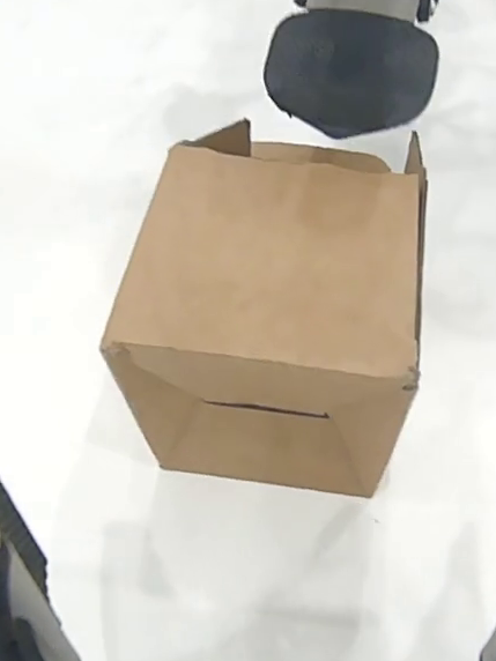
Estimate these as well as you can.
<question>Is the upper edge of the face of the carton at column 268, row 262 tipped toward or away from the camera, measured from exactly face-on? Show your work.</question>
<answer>Normal (right, down, forward): [-0.05, -0.58, -0.81]
Result: away</answer>
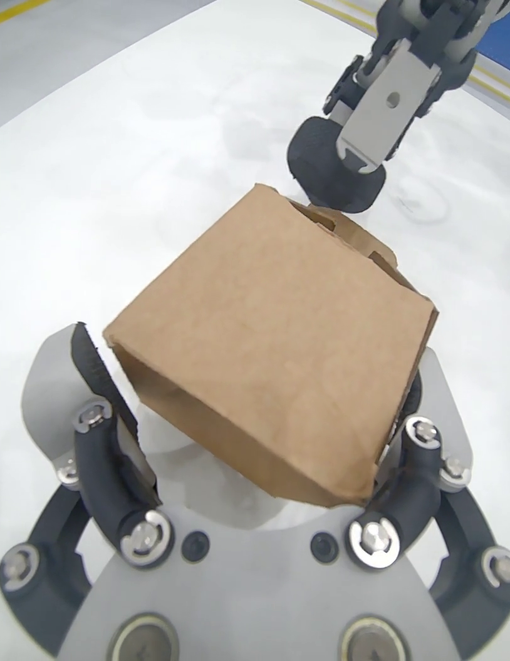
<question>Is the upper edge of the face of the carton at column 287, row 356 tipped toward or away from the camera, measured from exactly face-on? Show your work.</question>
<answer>Normal (right, down, forward): [0.14, -0.37, -0.92]
Result: away</answer>
